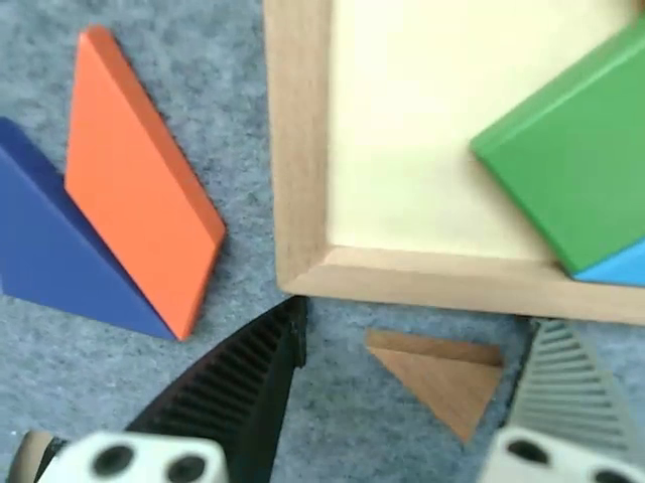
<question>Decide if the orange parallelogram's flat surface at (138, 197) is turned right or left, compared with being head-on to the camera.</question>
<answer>Left.</answer>
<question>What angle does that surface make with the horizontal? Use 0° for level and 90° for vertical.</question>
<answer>3°.</answer>
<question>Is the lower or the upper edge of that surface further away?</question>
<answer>Lower.</answer>
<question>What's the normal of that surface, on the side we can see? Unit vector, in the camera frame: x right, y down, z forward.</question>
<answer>[-0.13, 0.52, -0.85]</answer>
